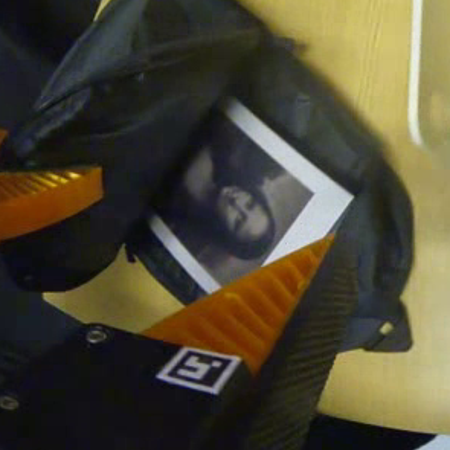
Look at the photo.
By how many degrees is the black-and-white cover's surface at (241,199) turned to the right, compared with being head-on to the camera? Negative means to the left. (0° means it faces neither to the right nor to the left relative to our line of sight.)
-39
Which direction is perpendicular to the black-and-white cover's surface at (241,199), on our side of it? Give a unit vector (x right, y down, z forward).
x=-0.65, y=0.03, z=-0.76
